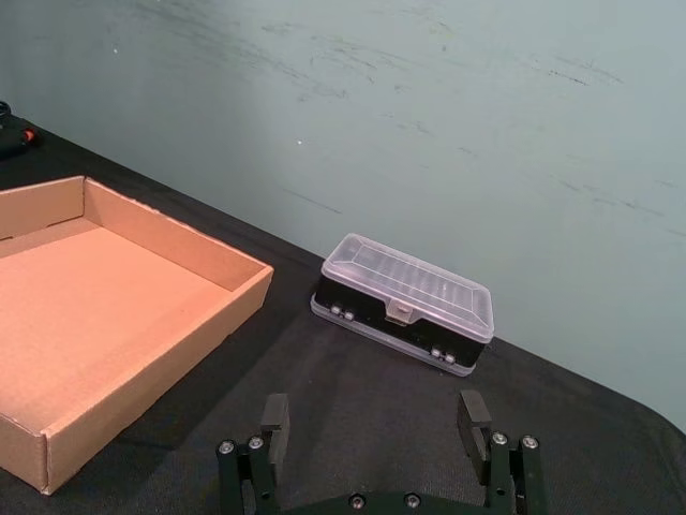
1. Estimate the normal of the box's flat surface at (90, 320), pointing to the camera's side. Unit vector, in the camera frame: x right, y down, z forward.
[0.31, -0.85, -0.43]
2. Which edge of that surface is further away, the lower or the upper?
Upper
